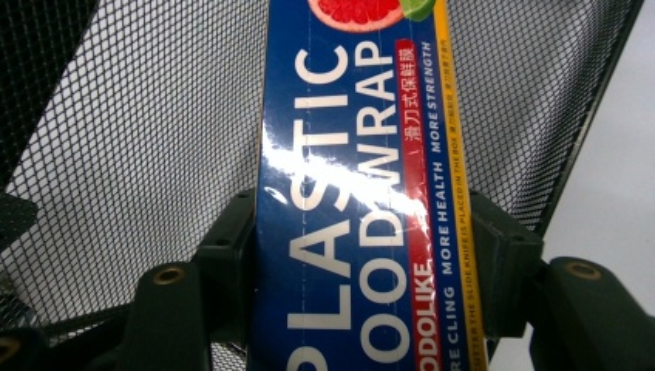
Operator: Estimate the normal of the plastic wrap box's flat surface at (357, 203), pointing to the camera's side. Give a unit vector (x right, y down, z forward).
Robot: x=-0.07, y=-0.23, z=-0.97
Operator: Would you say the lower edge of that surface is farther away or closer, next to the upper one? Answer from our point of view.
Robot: closer
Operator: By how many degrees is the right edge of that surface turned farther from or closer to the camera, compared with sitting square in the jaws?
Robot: 5 degrees closer
